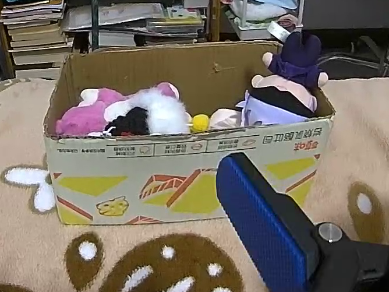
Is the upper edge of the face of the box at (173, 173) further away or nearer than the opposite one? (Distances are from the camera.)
Nearer.
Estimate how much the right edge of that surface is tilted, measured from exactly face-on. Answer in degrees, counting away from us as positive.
10
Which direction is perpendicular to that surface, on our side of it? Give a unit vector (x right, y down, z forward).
(0.17, 0.67, -0.72)
